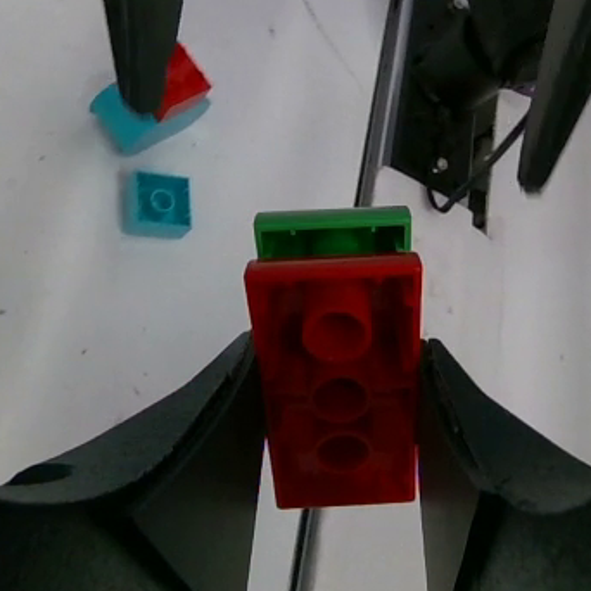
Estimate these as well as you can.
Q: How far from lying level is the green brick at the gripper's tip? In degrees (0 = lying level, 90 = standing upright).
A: 37°
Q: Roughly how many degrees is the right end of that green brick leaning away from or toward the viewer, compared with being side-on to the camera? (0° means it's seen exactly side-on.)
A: toward the viewer by 5°
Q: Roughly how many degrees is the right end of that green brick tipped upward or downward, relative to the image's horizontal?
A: upward by 3°
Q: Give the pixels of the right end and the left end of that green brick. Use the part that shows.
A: (411, 228) and (255, 237)
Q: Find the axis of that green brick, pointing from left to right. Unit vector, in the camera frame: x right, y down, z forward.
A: (0.99, -0.05, -0.14)
